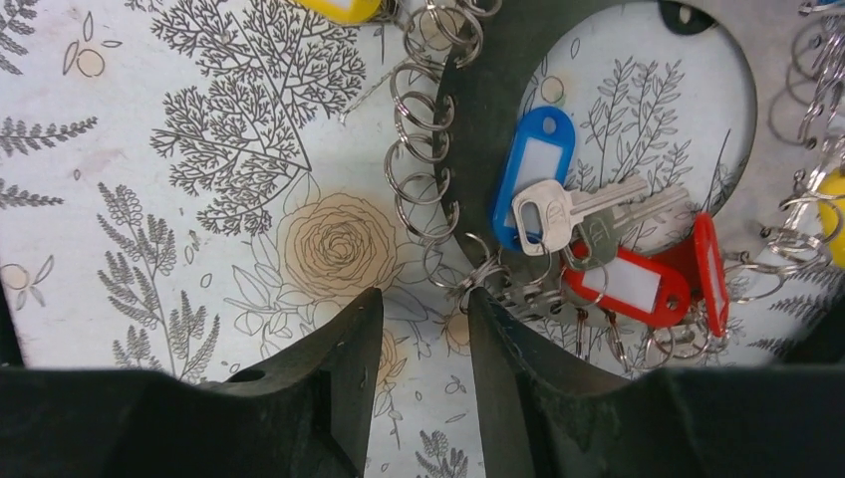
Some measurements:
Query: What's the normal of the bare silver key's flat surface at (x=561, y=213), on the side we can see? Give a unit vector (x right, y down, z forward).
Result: (0.26, 0.10, -0.96)
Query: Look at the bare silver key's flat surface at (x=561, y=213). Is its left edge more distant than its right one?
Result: No.
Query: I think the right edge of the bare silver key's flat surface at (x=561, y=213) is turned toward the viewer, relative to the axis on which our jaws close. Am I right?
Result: No.
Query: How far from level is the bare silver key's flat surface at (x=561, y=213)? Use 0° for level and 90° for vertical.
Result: 13°.
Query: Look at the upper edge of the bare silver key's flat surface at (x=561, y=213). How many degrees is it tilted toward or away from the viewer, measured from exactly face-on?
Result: Toward the viewer by 3°.
